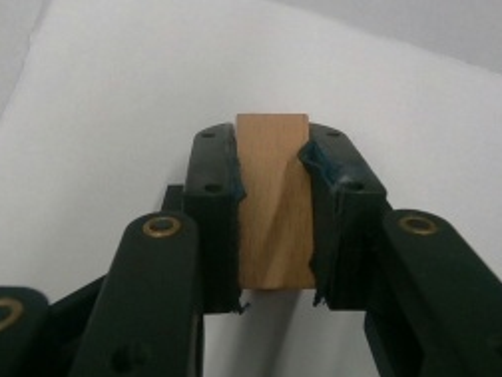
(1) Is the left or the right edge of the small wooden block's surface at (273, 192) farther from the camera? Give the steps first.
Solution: Normal (right, down, forward): [0.09, -0.21, -0.97]
Result: Right.
